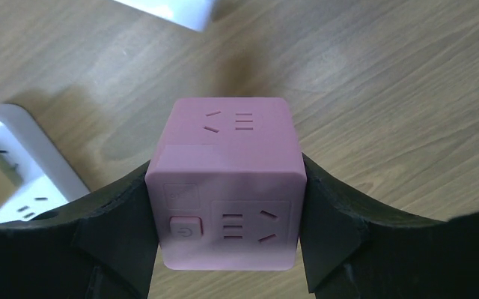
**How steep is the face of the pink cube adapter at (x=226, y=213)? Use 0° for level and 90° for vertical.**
4°

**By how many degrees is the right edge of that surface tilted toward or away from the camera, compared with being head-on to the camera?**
toward by 5°

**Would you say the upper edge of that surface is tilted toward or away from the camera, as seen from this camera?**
toward

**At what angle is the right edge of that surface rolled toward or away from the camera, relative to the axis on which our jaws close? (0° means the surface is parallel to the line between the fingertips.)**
toward by 1°

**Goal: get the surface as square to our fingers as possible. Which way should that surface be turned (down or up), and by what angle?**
turn it down by 25°

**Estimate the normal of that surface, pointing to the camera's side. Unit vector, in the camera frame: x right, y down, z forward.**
x=-0.02, y=0.51, z=-0.86

